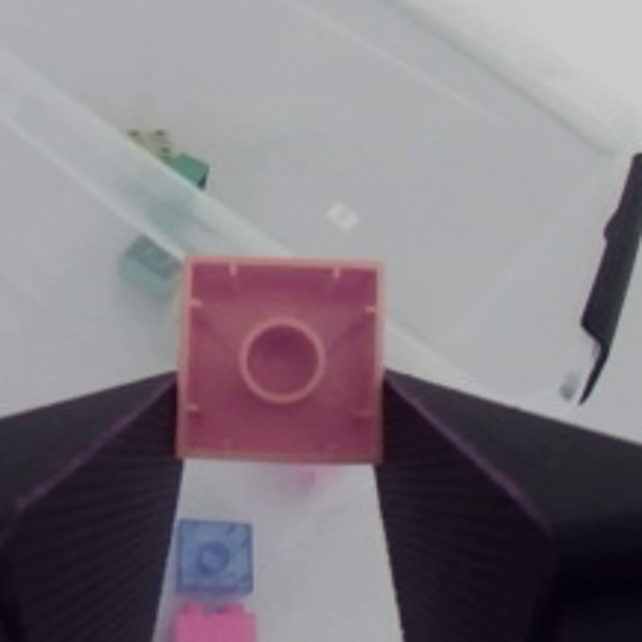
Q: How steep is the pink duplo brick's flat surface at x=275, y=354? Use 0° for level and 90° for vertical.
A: 32°
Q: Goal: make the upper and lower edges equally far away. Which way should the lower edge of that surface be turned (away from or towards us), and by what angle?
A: turn it away from us by 1°
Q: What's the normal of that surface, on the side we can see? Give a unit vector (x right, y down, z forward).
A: (0.02, -0.07, -1.00)
